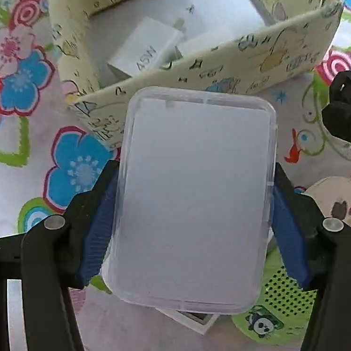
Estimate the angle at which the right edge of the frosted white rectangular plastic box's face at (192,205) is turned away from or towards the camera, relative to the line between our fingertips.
away by 1 degree

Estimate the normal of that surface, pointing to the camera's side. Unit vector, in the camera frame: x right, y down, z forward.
x=-0.03, y=-0.01, z=-1.00

